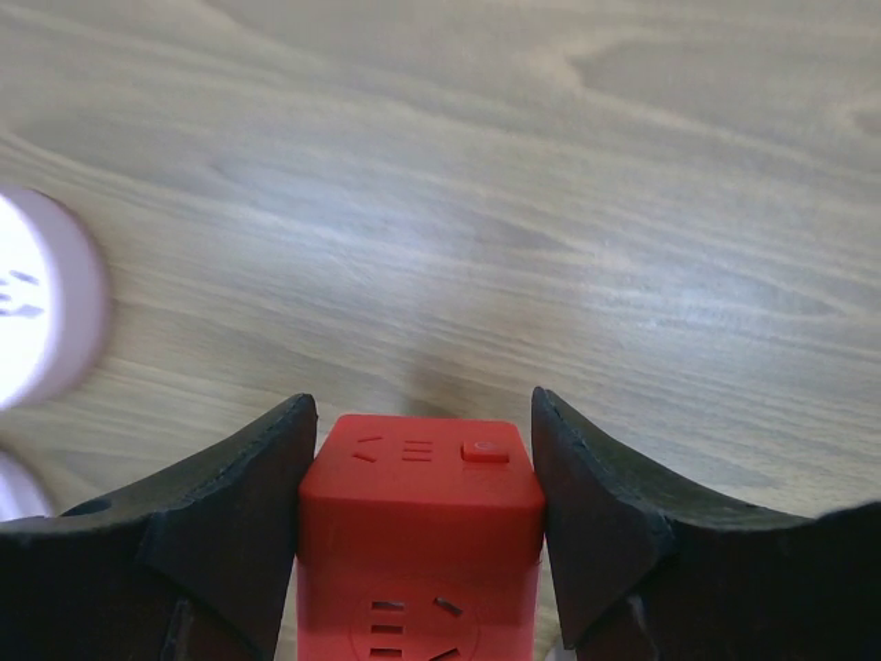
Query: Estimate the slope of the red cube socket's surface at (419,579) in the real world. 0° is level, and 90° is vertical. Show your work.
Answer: Normal (right, down, forward): (-0.02, 0.07, -1.00)
Up: (-0.11, 0.08, -0.99)
Result: 5 deg
